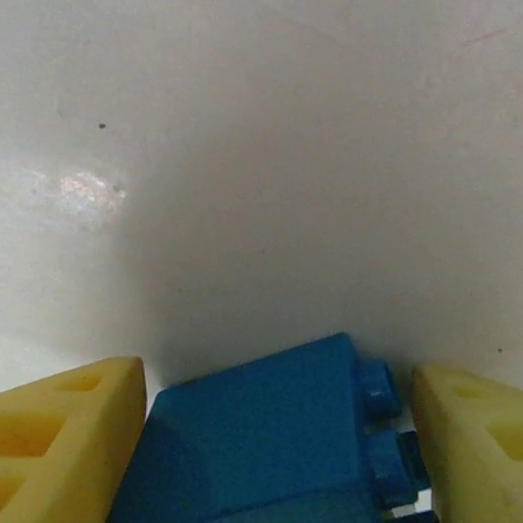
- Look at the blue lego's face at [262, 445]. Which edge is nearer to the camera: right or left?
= right
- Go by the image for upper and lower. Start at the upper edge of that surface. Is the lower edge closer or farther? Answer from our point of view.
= closer
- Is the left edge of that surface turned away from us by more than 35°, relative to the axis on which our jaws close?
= no
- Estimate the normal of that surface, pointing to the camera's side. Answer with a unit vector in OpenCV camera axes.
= (-0.40, -0.82, -0.41)
